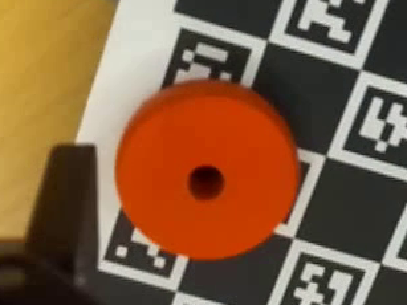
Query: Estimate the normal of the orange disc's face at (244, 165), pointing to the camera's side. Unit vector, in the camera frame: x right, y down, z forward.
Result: [-0.02, 0.37, -0.93]
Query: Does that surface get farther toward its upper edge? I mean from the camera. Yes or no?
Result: No.
